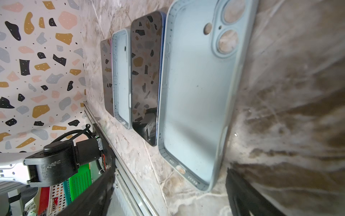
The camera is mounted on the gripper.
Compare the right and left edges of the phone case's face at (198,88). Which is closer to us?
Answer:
Right.
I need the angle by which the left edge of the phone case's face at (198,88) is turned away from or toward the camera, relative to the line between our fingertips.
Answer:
48 degrees away.
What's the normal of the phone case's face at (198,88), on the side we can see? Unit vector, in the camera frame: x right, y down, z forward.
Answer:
(-0.72, 0.13, -0.68)
